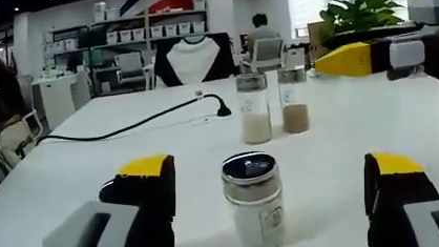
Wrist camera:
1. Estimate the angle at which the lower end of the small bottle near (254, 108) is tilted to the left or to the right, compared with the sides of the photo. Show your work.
Ends: lower (258, 143); upper (250, 73)
Result: To the right by 7°
